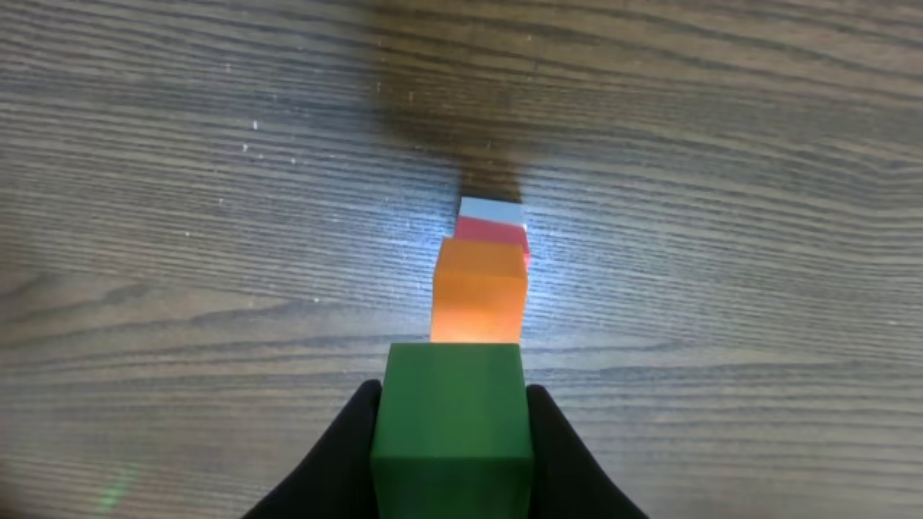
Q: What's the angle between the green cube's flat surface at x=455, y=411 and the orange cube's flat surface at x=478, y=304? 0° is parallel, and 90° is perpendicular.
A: 67°
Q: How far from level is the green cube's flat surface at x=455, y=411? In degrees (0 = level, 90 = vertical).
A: 76°
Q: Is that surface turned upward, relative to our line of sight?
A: Yes
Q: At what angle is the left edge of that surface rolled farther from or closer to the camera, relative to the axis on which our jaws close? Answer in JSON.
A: {"direction": "farther", "degrees": 1}
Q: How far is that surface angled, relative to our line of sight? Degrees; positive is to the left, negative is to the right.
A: 1
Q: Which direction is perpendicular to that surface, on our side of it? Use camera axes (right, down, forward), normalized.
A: x=0.00, y=-0.80, z=-0.60
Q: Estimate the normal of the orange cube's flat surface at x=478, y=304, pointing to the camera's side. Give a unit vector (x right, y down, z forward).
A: x=0.01, y=0.23, z=-0.97
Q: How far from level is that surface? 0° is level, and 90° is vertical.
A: 10°
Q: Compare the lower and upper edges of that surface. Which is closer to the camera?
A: The upper edge
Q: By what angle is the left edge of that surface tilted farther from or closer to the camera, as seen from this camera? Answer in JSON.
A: {"direction": "closer", "degrees": 3}
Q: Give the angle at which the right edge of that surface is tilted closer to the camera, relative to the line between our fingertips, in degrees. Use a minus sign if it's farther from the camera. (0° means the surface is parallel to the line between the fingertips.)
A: -1
